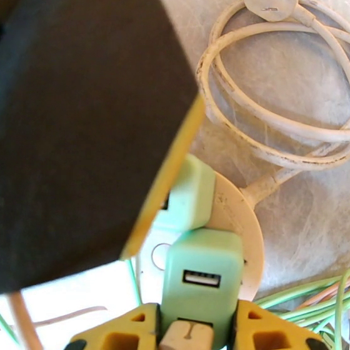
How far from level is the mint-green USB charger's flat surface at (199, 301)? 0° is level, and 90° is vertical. 9 degrees.
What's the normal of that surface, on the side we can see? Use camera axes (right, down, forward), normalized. x=-0.12, y=-0.16, z=-0.98
